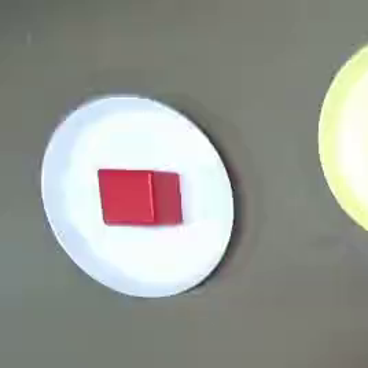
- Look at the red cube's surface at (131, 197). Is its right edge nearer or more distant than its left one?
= Nearer.
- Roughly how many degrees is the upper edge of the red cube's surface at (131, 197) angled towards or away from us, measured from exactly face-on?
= 2 deg towards us.
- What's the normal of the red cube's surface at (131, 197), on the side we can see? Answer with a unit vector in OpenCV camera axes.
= (-0.45, 0.00, -0.89)
